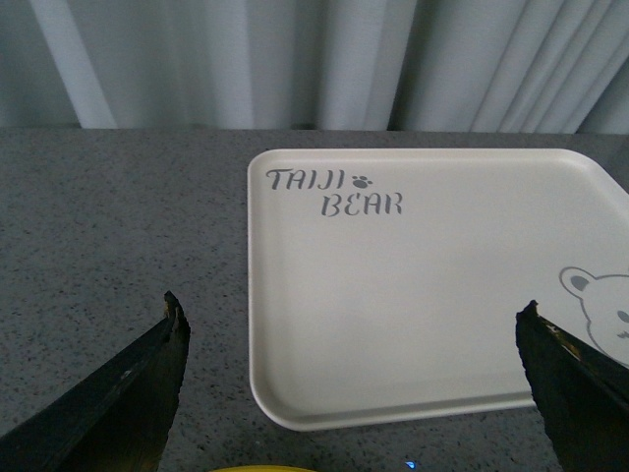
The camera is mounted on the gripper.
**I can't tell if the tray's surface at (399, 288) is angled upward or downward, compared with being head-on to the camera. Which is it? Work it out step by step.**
Normal (right, down, forward): (0.09, -0.71, -0.70)
Result: Upward.

